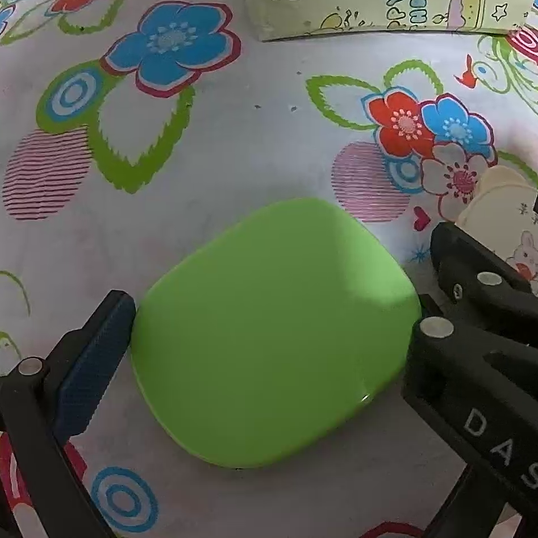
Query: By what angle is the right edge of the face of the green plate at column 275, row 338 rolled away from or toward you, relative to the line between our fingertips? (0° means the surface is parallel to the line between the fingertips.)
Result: 8 degrees toward me.
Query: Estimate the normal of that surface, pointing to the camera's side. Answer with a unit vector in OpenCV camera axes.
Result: (-0.11, -0.28, -0.95)
